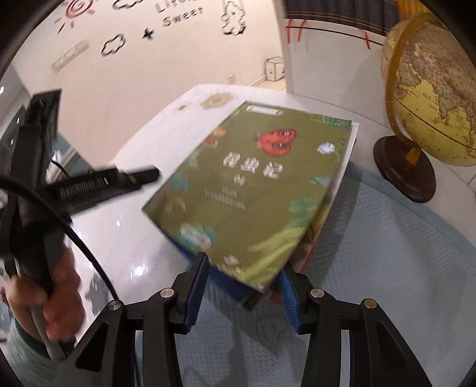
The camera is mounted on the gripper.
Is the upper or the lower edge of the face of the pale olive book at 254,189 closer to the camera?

The lower edge.

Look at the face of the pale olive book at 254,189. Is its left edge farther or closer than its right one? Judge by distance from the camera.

Farther.

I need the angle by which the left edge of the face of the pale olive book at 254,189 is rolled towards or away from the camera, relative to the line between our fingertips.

Away from the camera by 15°.

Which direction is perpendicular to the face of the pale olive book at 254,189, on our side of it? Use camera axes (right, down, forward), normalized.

x=-0.26, y=-0.58, z=-0.77

